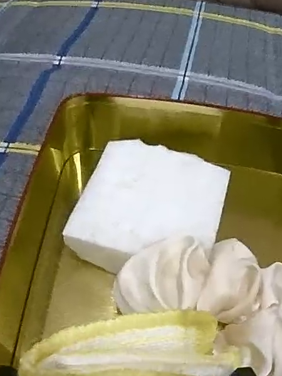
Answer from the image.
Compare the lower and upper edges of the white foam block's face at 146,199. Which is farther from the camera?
upper
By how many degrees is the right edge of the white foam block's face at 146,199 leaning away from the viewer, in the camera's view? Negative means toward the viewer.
3
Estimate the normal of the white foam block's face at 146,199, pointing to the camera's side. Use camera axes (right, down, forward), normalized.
(0.03, -0.60, -0.80)
